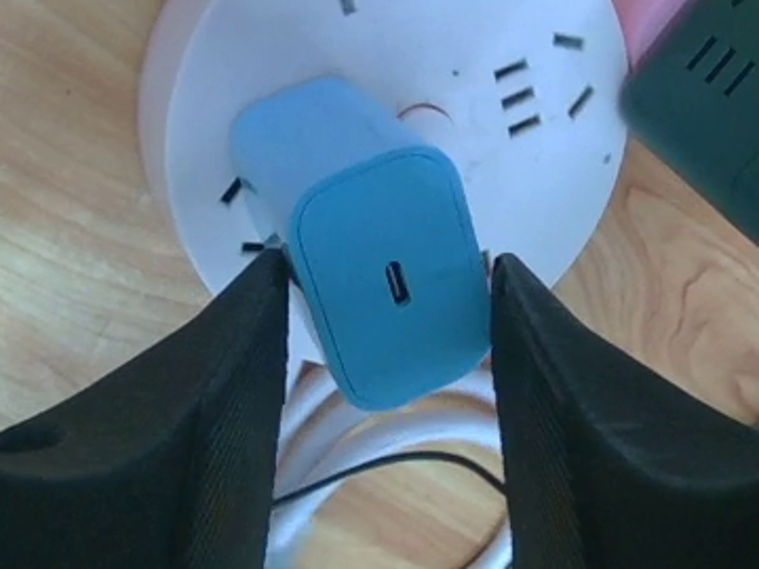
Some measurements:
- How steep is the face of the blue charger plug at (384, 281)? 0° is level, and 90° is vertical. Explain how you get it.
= Normal (right, down, forward): (0.25, 0.34, -0.91)
Up: (0.38, 0.40, -0.84)
Result: 9 deg
